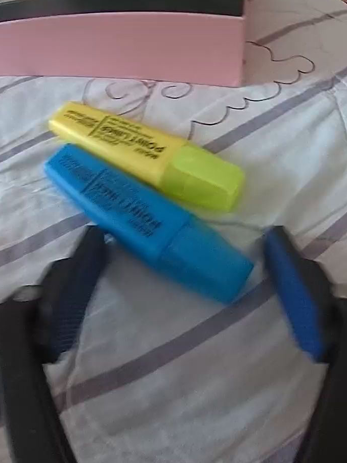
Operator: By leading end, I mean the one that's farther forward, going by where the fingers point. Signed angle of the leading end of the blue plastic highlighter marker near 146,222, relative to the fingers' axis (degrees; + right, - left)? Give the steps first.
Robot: Ends: left 55,150; right 241,288
Axis, right to left (right, down, forward): (-0.76, -0.54, 0.37)
Fingers: (0.03, -0.49, 0.87)
Result: -54
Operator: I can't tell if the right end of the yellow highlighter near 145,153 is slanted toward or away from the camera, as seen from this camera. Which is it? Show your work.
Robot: Ends: right 238,197; left 54,109
Axis, left to right (right, down, forward): (0.83, 0.46, -0.31)
Result: Toward.
